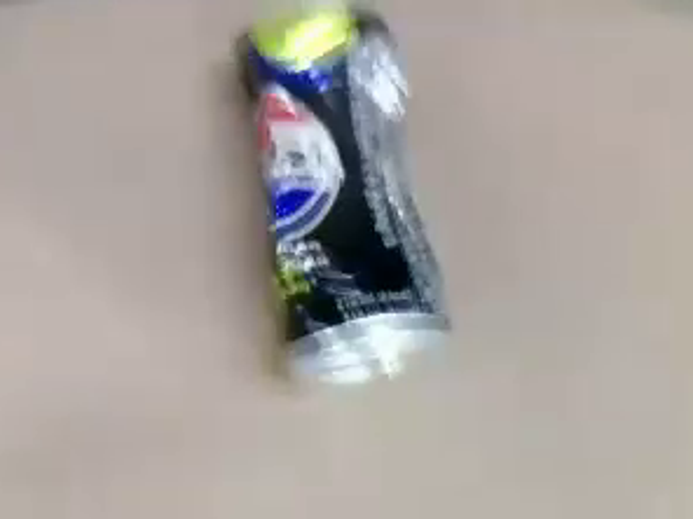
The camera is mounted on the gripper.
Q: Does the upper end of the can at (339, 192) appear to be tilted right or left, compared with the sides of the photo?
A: left
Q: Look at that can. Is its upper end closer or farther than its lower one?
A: farther
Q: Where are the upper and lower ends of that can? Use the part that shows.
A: (311, 3) and (369, 382)
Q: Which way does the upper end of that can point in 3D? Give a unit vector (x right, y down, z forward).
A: x=-0.15, y=-0.95, z=0.26
